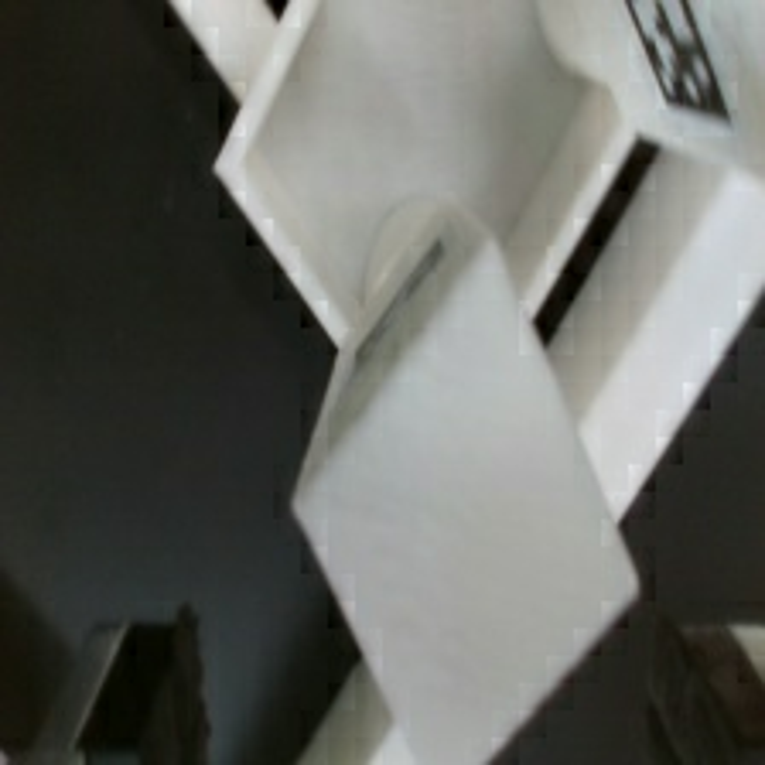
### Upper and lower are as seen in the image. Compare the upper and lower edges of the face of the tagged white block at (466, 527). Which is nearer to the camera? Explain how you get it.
Normal (right, down, forward): [0.06, 0.33, -0.94]
Result: the upper edge

